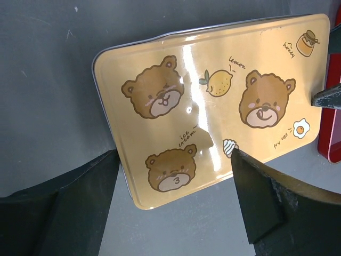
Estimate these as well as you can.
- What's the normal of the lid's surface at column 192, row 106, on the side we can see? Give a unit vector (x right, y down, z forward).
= x=0.25, y=0.28, z=-0.93
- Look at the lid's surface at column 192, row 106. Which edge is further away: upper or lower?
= the lower edge
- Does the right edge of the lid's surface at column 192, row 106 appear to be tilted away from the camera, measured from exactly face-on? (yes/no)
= yes
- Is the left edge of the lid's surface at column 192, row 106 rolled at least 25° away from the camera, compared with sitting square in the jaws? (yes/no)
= no
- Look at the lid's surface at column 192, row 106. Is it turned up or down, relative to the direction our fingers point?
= up
